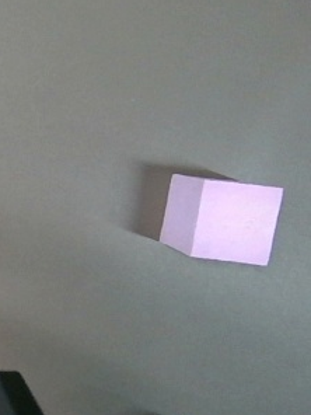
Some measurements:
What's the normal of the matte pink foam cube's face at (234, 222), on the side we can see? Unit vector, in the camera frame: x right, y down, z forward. (0.37, 0.13, -0.92)
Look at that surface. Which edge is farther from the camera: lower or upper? the lower edge
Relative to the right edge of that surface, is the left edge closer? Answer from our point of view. yes
